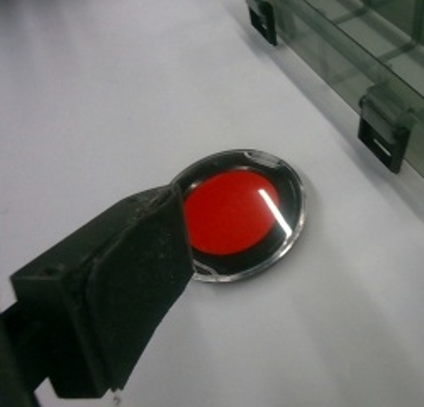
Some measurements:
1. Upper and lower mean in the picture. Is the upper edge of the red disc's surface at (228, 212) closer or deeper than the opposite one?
Deeper.
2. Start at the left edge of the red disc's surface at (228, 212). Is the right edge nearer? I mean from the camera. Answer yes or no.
Yes.
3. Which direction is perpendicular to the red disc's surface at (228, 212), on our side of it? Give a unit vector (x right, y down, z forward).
(-0.34, -0.52, -0.79)
